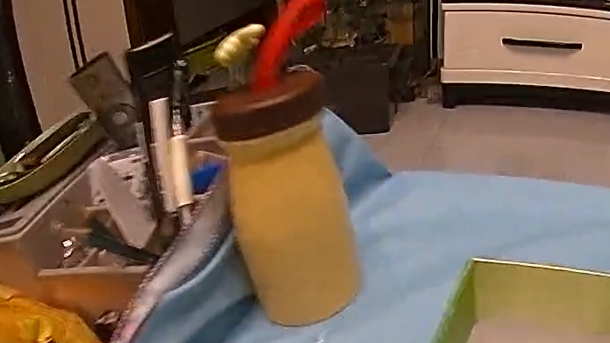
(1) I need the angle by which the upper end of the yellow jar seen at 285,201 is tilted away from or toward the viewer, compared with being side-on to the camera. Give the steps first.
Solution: Ends: upper 260,82; lower 318,320
Axis, lower to upper (right, down, forward): [-0.23, -0.90, -0.36]
Result: 25 deg toward the viewer.
